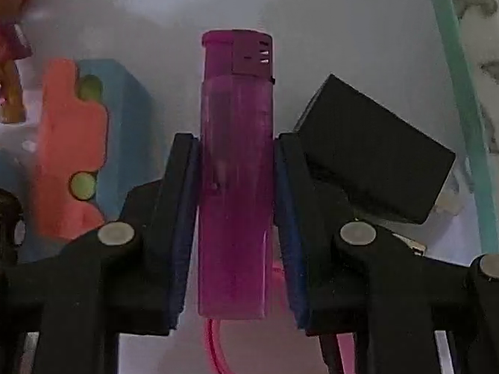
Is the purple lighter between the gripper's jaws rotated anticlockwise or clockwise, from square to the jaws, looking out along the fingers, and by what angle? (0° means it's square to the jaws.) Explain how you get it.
Ends: upper (239, 29); lower (230, 321)
Axis, lower to upper (right, down, forward): (0.02, -1.00, 0.03)
Fingers: (-0.04, -0.57, 0.82)
Result: 2° clockwise
